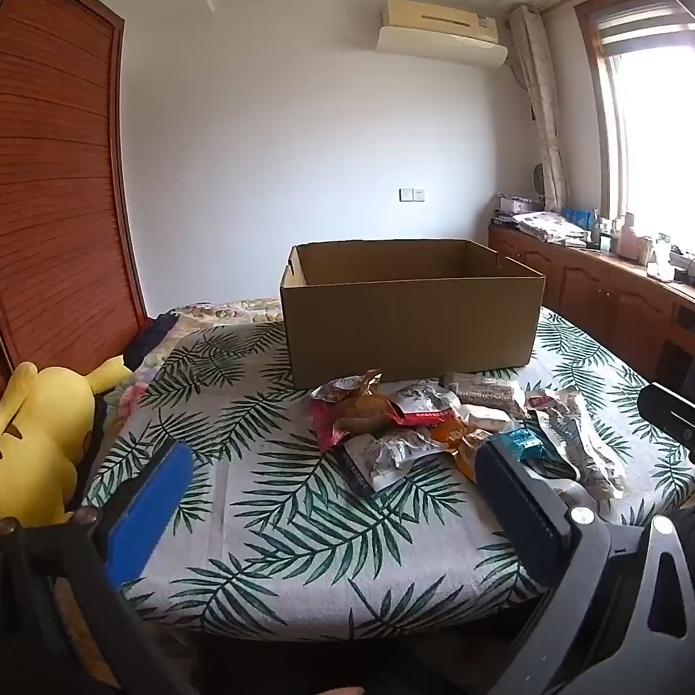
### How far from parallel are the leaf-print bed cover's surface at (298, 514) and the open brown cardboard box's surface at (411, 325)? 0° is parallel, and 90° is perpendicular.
86 degrees

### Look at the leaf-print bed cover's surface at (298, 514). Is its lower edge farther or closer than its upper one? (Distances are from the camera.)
closer

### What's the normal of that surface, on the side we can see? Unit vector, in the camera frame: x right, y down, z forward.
[-0.03, -0.89, -0.45]

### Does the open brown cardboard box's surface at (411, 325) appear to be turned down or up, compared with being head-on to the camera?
down

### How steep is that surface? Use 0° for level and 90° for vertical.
86 degrees

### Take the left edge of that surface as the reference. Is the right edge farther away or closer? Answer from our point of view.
farther away

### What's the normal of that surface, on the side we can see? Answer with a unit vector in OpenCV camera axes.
[0.10, 0.50, -0.86]

